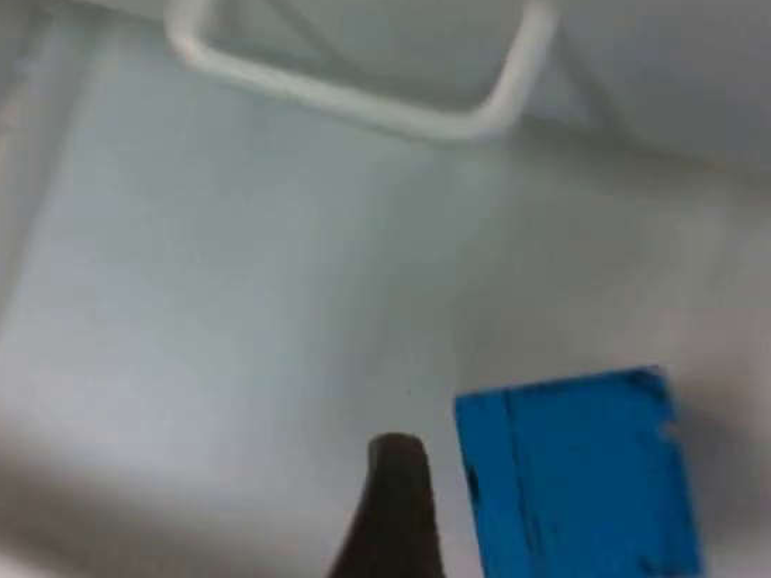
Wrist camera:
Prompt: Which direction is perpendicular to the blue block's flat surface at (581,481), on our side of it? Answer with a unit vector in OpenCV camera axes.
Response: (-0.14, -0.23, -0.96)

